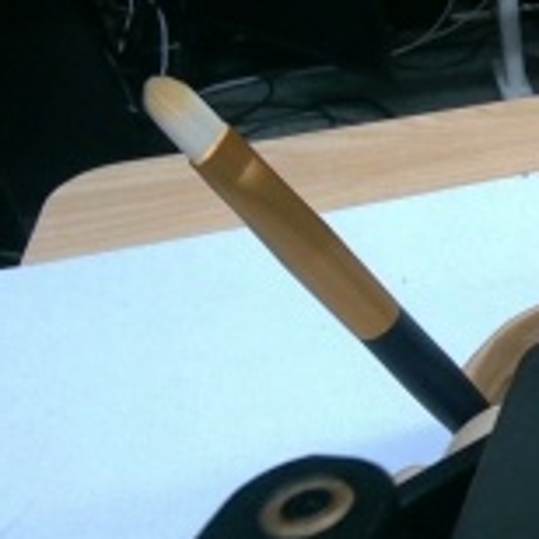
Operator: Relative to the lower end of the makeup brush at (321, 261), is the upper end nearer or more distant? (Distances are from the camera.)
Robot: nearer
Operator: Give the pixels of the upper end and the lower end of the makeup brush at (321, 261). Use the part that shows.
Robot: (151, 79) and (471, 420)
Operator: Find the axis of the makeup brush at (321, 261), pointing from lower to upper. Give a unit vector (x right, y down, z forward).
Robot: [-0.59, -0.64, -0.49]
